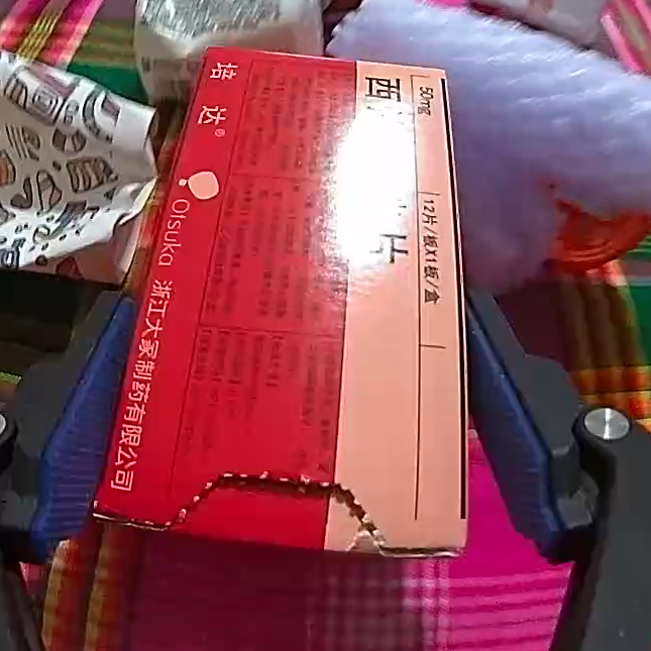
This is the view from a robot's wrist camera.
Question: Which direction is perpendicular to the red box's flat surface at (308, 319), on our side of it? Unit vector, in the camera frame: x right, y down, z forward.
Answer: (0.04, -0.37, -0.93)

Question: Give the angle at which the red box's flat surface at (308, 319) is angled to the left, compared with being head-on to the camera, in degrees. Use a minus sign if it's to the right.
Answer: -1

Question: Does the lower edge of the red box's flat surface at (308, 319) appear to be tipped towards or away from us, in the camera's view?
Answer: towards

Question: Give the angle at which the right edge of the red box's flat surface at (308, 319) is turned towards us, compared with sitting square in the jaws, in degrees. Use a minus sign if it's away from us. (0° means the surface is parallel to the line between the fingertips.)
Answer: 1

